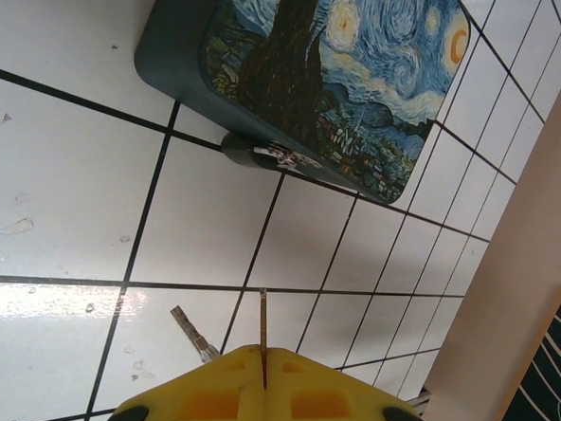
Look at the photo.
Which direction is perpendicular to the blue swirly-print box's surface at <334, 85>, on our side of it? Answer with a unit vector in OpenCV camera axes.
(0.65, 0.28, -0.71)
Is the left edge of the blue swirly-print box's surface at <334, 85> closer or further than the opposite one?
closer
